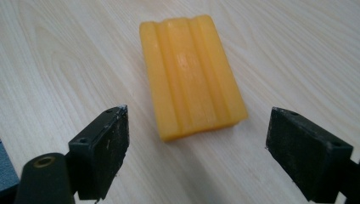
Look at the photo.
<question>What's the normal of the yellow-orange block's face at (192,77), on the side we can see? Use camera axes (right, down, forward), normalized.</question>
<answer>x=0.10, y=-0.33, z=-0.94</answer>
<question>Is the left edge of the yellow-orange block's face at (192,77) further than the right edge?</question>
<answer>nope</answer>
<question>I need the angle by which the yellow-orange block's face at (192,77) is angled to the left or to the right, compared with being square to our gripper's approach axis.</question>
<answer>6° to the right</answer>
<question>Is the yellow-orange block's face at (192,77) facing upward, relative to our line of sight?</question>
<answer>yep</answer>
